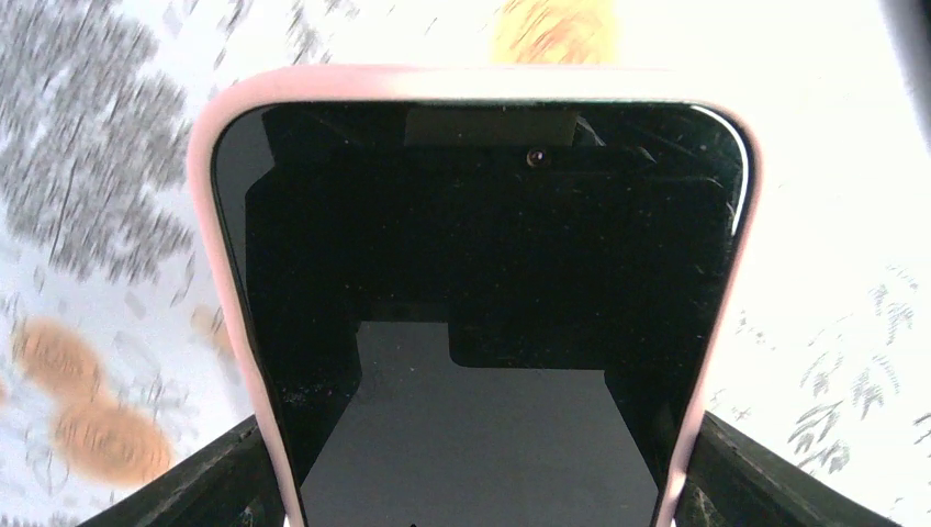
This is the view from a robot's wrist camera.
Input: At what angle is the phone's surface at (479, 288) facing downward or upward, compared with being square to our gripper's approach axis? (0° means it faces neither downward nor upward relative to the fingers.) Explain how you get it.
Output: Normal (right, down, forward): (-0.04, 0.43, -0.90)
Fingers: (0.02, -0.42, 0.91)
Result: 1° down
